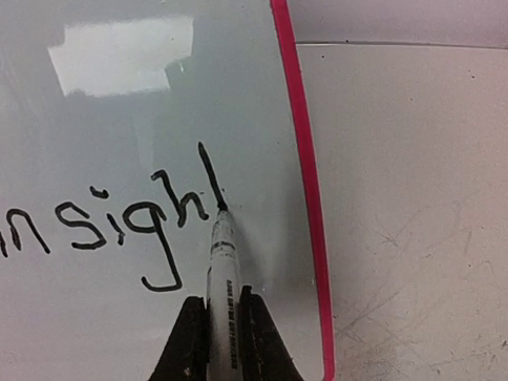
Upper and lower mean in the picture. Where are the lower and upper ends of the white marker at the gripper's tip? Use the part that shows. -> (224, 380) and (223, 209)
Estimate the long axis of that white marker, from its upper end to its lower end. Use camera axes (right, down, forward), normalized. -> [0.08, 0.35, -0.93]
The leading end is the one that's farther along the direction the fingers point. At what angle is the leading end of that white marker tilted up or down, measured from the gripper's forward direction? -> 15° down
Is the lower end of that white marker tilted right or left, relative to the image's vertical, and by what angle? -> 0°
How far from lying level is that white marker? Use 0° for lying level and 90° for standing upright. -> 32°
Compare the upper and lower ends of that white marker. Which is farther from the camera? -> upper
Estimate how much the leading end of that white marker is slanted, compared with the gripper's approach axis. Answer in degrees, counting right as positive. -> 0
